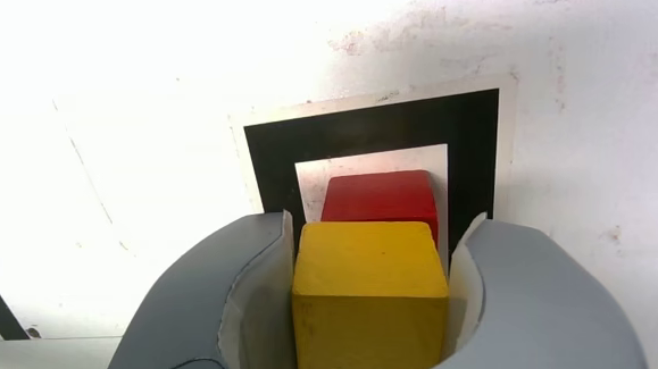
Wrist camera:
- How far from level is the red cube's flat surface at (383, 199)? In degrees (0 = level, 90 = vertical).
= 89°
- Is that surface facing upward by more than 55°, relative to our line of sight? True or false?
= true
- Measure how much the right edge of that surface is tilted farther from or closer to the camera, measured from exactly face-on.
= closer by 6°
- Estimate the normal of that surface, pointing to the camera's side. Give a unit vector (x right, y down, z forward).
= x=-0.10, y=-0.92, z=-0.38
